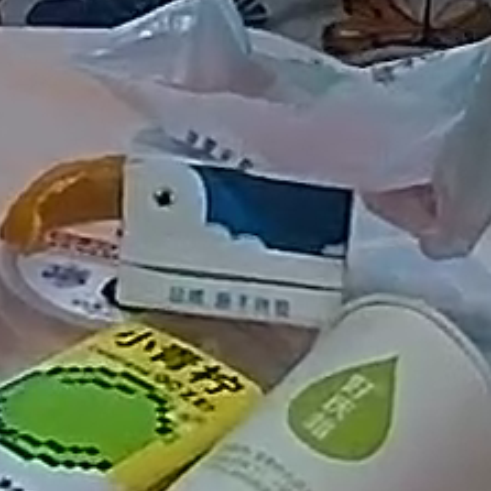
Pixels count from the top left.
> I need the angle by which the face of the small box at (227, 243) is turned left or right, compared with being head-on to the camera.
right by 2°
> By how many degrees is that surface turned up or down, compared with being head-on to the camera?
down by 8°
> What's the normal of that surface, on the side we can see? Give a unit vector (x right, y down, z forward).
(0.05, 0.15, -0.99)
